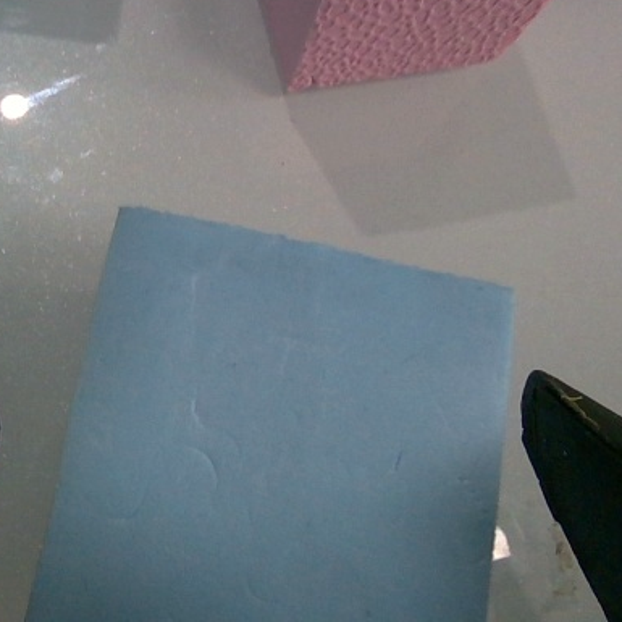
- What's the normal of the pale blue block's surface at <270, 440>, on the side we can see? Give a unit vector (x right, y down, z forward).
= [0.24, -0.21, -0.95]
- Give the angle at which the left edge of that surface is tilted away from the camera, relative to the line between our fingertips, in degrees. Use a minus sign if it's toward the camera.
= -2
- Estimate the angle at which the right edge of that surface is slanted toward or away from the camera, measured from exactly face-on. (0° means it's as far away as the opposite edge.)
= 10 deg away
